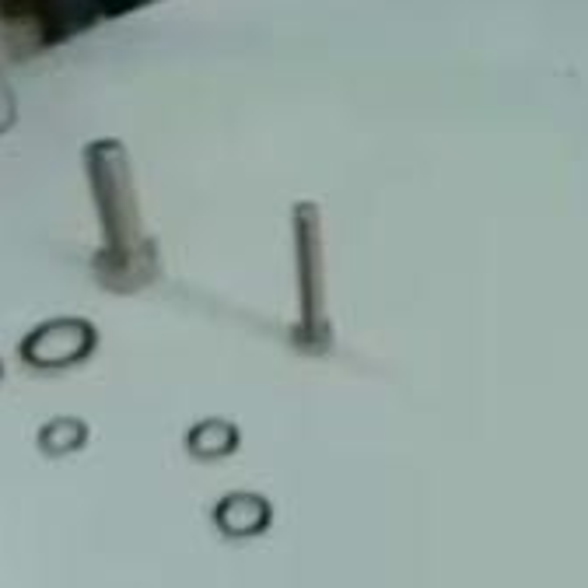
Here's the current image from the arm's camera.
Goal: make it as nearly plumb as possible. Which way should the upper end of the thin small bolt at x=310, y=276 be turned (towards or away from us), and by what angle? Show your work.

Ends: upper x=304, y=200; lower x=314, y=352
Axis, lower to upper (right, down, forward): (-0.06, -0.82, -0.57)
Up: (-0.06, -0.81, -0.58)
Result: turn it towards us by 1 deg

